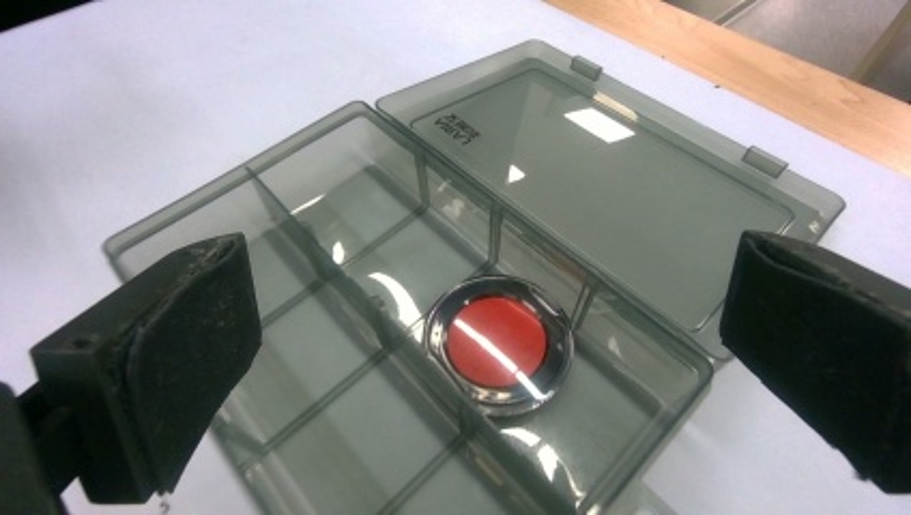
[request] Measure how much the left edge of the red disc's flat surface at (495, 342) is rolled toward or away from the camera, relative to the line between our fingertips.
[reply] 0 degrees.
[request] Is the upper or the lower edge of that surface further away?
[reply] Upper.
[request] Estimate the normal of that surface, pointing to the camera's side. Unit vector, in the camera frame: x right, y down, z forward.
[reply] (0.01, -0.56, -0.83)
